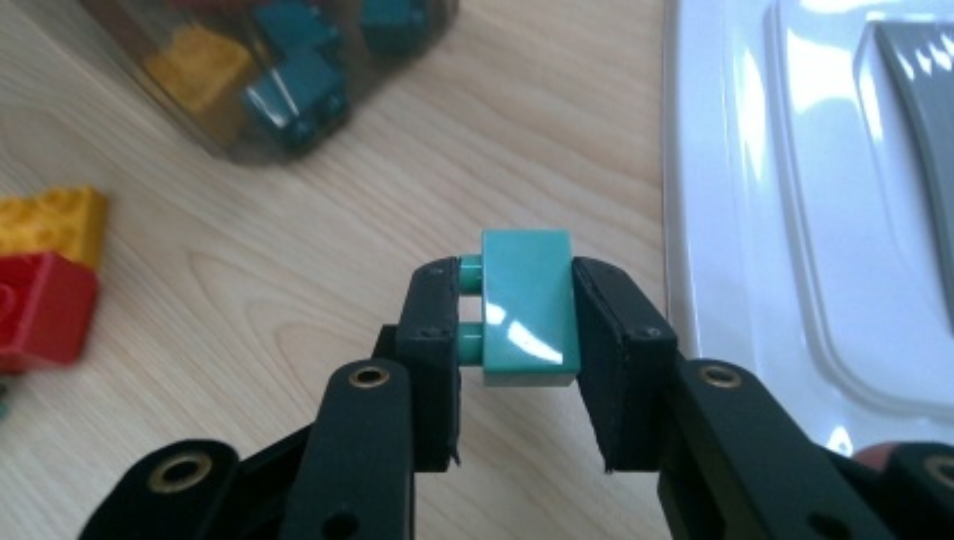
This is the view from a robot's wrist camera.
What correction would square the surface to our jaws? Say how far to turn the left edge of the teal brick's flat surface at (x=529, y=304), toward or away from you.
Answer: 0°
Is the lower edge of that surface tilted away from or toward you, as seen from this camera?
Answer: Toward
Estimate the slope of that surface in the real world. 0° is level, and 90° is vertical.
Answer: 6°
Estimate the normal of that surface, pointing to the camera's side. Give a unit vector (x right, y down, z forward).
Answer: (0.02, -0.47, -0.88)
